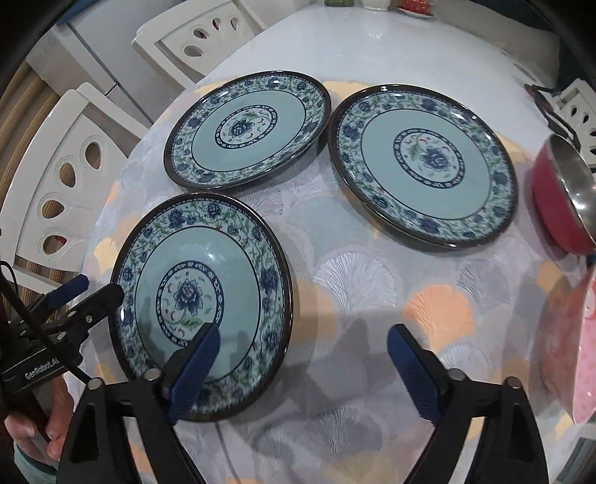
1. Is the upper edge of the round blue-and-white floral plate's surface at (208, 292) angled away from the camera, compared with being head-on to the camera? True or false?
True.
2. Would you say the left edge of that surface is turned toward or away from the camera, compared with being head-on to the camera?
Away.
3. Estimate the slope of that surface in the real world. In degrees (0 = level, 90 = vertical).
0°.
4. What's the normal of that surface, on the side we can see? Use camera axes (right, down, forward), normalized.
[-0.18, -0.33, -0.93]
